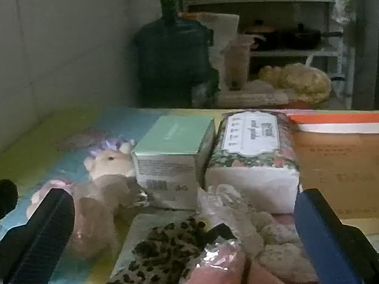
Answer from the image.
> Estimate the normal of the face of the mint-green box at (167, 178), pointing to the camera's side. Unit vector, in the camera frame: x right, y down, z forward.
[-0.24, 0.42, -0.88]
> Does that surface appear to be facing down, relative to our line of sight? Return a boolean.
true
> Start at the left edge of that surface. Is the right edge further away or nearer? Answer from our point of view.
nearer
